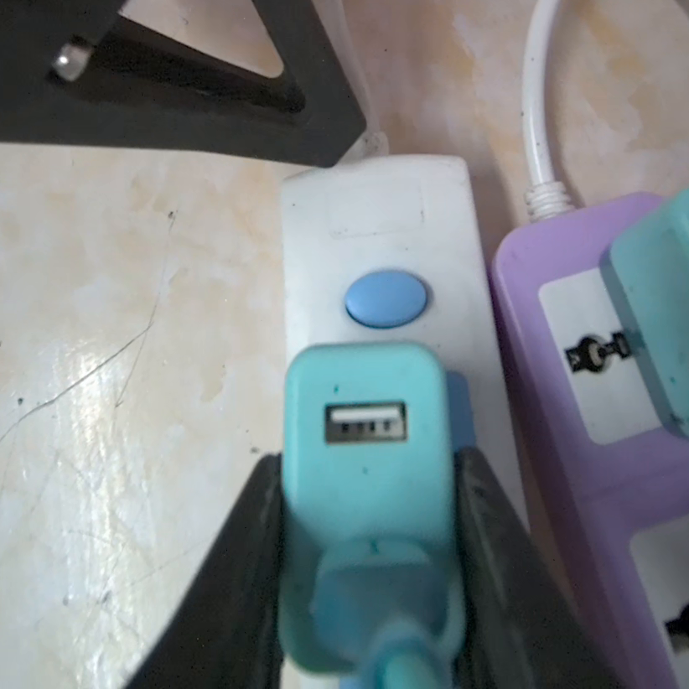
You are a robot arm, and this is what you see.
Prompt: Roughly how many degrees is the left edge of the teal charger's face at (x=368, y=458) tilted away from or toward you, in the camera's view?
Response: away by 1°

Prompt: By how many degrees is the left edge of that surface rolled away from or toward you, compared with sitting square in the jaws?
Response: away by 2°

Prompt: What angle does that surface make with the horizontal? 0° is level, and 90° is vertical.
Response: 3°

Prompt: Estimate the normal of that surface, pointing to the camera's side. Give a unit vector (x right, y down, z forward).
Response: x=-0.06, y=-0.14, z=-0.99

